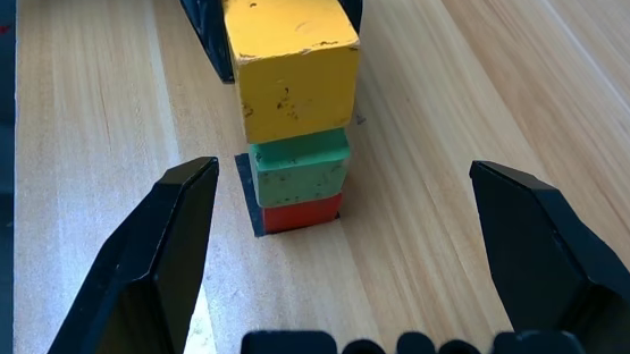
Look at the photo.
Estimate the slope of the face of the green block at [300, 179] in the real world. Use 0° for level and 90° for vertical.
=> 86 degrees.
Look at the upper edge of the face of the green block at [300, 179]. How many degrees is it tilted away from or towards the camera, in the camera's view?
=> 61 degrees towards the camera.
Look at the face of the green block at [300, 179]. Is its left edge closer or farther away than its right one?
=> Closer.
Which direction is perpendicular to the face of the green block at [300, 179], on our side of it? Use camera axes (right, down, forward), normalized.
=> (0.22, 0.85, -0.48)
